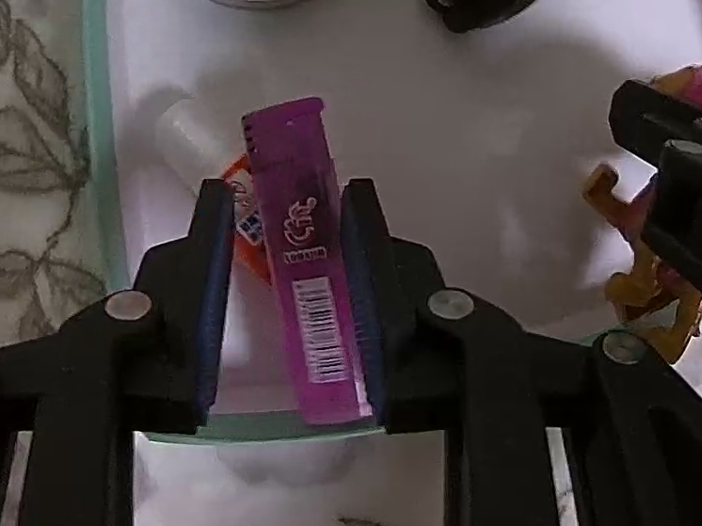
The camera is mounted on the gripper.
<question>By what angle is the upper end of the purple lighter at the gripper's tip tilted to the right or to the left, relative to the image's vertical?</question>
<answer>10 degrees to the left</answer>
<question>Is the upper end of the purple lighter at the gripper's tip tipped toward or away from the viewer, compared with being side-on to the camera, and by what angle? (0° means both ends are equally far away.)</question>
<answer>2 degrees toward the viewer</answer>
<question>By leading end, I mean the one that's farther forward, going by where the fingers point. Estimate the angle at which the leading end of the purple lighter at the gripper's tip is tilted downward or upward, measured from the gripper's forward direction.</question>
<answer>54 degrees upward</answer>
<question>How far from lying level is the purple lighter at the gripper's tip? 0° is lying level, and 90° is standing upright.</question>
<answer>2 degrees</answer>
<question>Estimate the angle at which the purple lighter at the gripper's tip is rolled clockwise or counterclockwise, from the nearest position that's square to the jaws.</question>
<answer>12 degrees counterclockwise</answer>
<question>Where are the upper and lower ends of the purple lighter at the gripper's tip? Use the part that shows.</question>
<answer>(277, 103) and (336, 426)</answer>
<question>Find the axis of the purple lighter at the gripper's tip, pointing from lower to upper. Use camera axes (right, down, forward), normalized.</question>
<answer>[-0.19, -0.98, -0.04]</answer>
